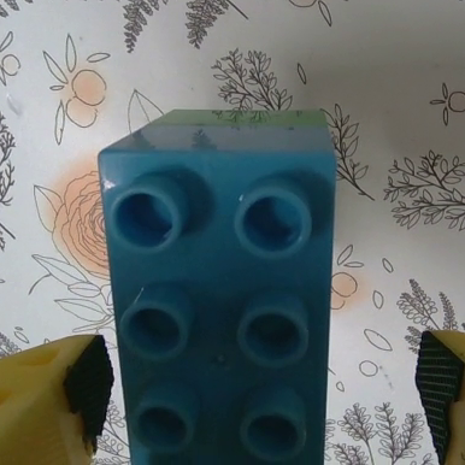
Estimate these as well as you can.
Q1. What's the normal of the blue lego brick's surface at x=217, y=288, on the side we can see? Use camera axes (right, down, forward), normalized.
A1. (-0.11, 0.37, -0.92)

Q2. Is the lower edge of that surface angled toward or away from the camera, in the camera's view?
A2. away

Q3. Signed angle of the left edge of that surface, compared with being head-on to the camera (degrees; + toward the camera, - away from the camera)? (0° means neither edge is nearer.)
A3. -9

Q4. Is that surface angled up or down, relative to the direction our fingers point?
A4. up

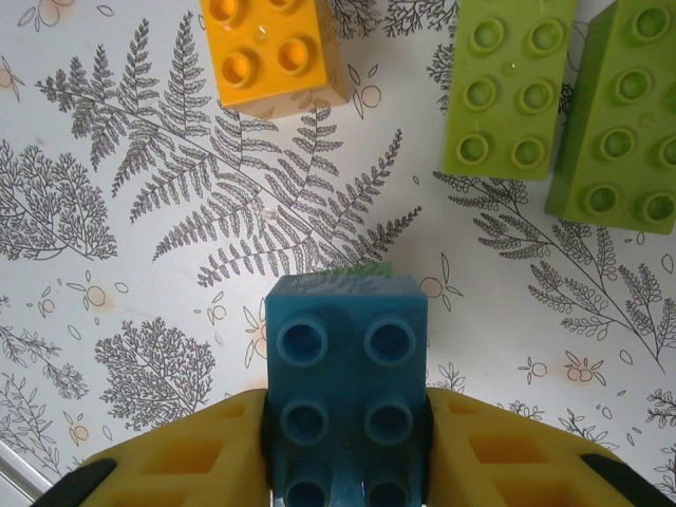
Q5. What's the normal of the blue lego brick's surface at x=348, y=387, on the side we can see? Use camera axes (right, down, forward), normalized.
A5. (-0.04, 0.10, -0.99)

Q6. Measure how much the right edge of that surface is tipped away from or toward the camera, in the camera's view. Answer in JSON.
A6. {"direction": "toward", "degrees": 1}

